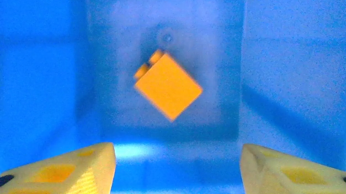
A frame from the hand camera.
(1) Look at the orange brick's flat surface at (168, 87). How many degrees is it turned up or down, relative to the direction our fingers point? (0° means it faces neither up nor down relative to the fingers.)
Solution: 16° up
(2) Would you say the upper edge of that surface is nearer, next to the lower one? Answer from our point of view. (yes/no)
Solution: yes
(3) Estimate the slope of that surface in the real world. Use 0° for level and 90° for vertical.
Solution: 2°
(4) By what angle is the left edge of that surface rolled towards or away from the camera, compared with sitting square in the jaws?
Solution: 6° towards
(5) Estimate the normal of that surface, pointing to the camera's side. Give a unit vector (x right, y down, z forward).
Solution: (0.09, 0.28, -0.96)
